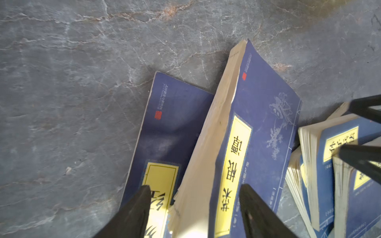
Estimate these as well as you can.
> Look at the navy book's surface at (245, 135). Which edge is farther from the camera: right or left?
Right
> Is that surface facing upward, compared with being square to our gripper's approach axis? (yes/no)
Yes
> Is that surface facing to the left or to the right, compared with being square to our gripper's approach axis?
Right
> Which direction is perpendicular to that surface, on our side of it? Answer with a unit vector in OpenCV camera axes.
(0.53, -0.01, -0.85)
